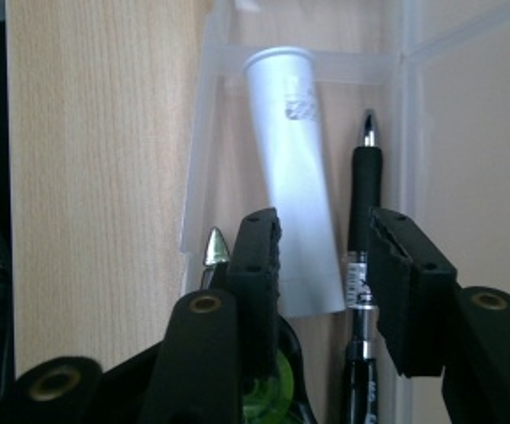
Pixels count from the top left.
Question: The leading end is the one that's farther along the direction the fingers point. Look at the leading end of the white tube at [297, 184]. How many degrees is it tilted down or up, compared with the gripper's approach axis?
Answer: 74 degrees up

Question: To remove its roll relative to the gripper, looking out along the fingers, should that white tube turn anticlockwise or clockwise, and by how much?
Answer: turn it 10 degrees clockwise

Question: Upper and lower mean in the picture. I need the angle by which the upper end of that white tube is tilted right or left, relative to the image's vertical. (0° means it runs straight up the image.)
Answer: 10 degrees left

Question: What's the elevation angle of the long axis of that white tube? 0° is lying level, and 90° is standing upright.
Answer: 9 degrees

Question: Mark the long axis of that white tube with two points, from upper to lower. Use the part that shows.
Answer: [274, 47] and [320, 314]

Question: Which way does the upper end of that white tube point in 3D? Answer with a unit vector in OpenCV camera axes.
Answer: x=-0.17, y=-0.99, z=-0.01

